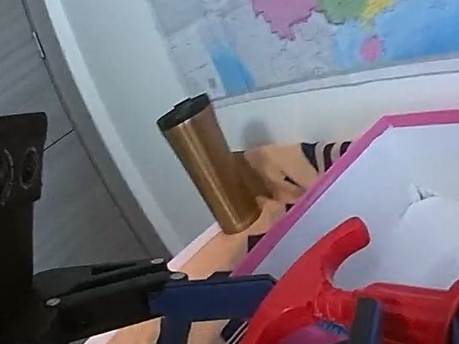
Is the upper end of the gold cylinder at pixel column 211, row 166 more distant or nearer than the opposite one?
Nearer.
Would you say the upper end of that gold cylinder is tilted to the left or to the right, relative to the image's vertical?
Left.
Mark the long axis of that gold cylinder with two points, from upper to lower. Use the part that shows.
column 179, row 103 and column 245, row 228
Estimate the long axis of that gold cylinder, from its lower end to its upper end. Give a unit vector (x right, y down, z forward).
[-0.45, -0.83, -0.32]
